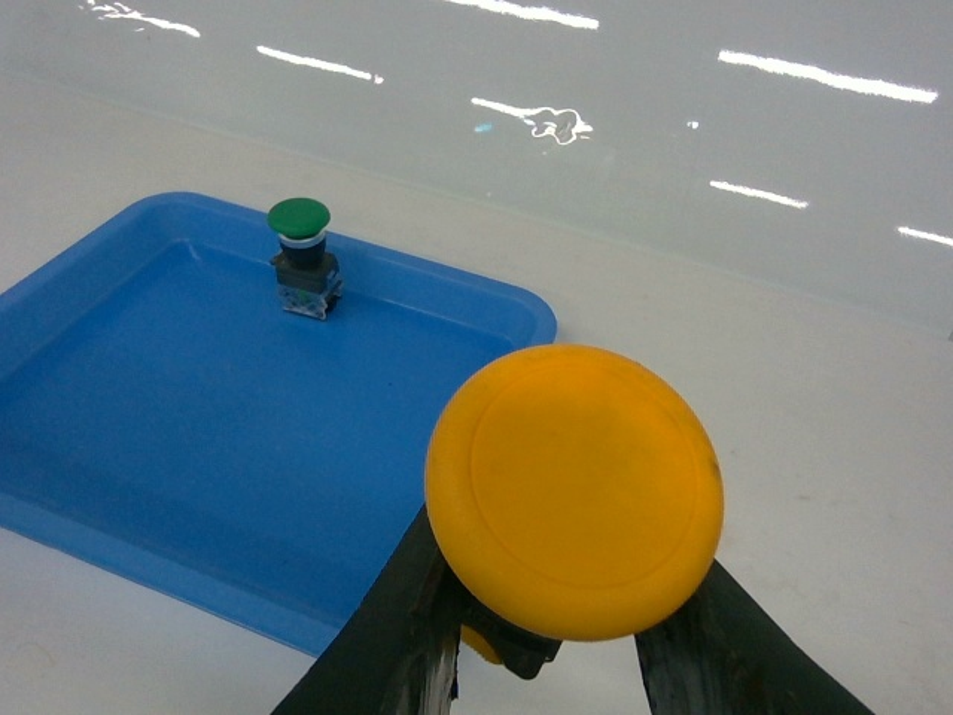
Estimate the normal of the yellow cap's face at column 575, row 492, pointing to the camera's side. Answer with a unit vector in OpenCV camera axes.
x=0.04, y=-0.48, z=-0.87
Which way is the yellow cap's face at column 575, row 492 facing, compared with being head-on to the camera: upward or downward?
Up.
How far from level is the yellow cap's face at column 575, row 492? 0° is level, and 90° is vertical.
15 degrees.
